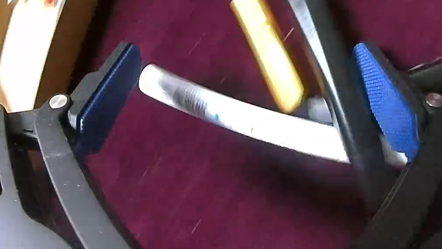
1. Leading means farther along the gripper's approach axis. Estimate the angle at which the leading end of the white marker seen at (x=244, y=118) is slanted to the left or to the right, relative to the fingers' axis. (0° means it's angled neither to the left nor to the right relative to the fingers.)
left by 62°
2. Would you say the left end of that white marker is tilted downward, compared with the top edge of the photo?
no
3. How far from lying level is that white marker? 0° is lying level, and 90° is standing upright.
2°
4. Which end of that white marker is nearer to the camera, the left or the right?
right
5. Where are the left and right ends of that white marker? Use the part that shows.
(x=140, y=74) and (x=353, y=146)
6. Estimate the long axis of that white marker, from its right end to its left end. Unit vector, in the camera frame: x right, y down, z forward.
[-0.85, -0.35, 0.40]
